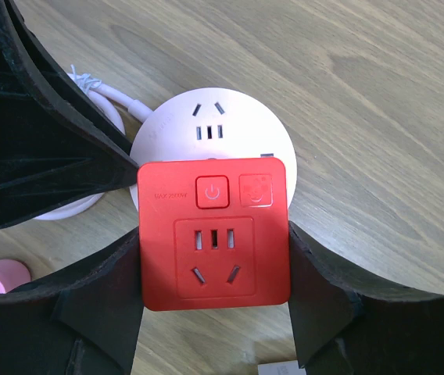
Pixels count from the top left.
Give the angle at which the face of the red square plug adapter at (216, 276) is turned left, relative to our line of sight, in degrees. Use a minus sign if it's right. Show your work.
Normal (right, down, forward): (0.01, -0.02, -1.00)
Result: 1
